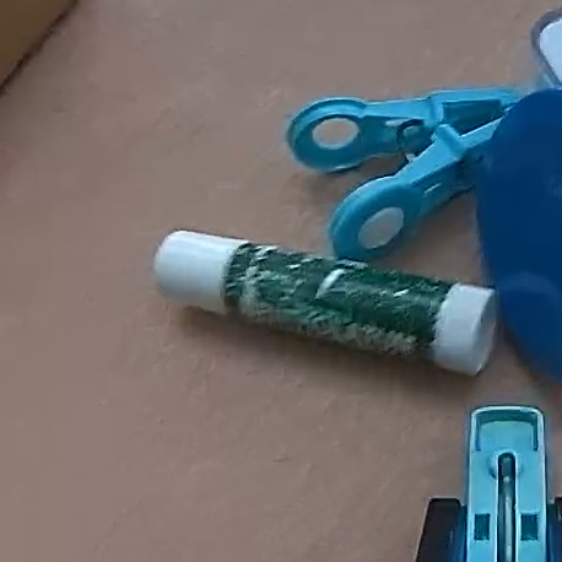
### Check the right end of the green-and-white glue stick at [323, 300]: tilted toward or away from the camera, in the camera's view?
Toward the camera

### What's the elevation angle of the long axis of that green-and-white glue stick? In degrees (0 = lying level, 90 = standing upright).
0°

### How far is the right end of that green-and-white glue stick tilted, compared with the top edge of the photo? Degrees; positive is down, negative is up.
13

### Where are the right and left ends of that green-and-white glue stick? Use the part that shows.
[496, 338] and [152, 261]

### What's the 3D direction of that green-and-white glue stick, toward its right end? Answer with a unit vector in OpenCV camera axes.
[0.86, 0.19, -0.47]

